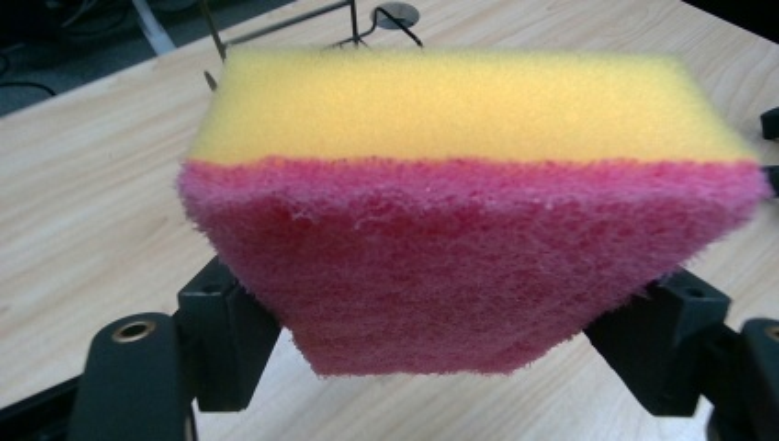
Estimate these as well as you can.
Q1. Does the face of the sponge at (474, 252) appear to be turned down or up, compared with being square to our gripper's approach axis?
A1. down

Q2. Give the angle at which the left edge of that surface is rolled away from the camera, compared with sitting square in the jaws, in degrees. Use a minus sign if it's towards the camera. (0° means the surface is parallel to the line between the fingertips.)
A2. -1

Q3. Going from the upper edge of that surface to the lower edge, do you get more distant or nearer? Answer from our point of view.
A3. more distant

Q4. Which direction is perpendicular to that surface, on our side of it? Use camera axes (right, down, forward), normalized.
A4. [0.02, 0.86, -0.50]

